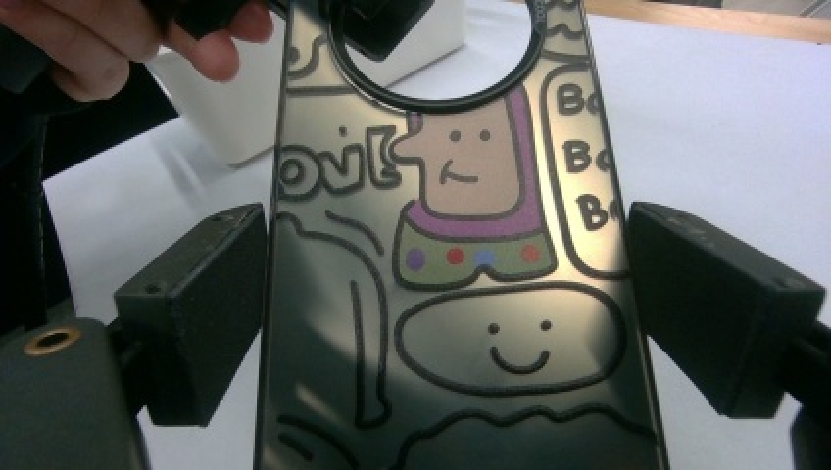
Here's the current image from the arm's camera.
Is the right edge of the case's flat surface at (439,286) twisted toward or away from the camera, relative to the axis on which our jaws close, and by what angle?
3 degrees toward

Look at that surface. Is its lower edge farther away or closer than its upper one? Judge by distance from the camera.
closer

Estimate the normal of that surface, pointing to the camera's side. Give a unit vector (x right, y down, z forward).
x=-0.04, y=-0.36, z=-0.93

